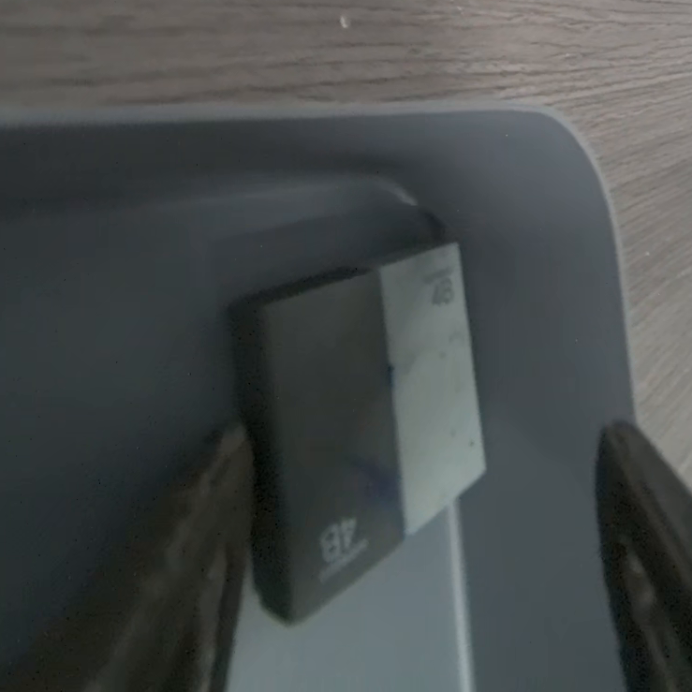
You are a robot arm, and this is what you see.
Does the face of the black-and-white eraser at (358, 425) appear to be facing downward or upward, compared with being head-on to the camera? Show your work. Normal (right, down, forward): x=0.64, y=0.11, z=-0.76
Result: Down
